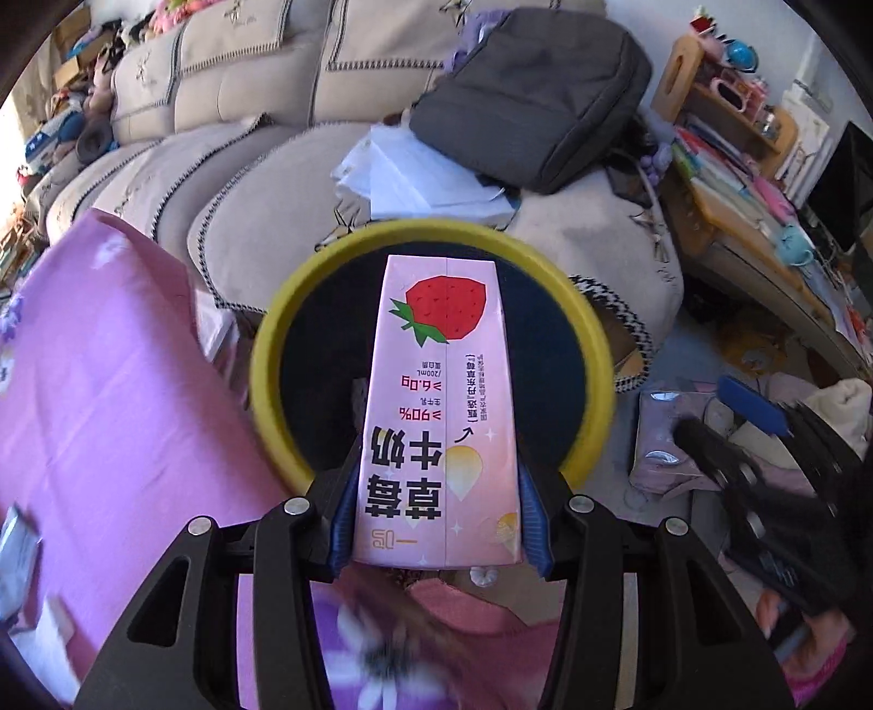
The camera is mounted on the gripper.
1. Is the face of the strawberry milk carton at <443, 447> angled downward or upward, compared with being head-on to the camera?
upward
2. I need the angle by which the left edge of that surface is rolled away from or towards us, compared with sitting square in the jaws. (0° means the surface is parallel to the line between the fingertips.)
towards us by 2 deg
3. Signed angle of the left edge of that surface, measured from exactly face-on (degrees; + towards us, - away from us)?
5
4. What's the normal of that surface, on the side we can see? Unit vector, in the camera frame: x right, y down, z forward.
(0.06, -0.54, -0.84)
